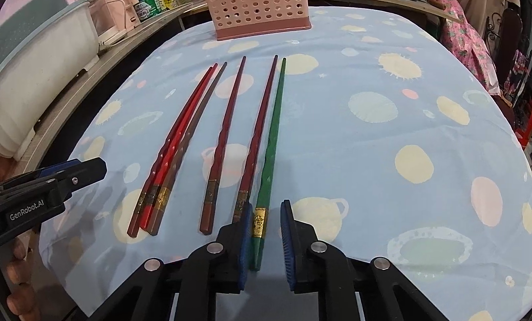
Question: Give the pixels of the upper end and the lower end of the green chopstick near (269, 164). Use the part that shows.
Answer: (284, 57) and (252, 270)

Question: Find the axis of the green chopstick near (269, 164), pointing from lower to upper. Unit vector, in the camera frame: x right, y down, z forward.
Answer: [0.13, -0.80, 0.58]

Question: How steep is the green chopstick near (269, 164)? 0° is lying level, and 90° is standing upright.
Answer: 1°

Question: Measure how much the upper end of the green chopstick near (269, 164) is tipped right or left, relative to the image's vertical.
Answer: Right by 9°

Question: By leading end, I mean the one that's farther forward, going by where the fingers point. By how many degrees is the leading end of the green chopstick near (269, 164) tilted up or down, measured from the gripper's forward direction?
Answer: Up by 39°

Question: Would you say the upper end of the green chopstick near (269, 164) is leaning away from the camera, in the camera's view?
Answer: Yes

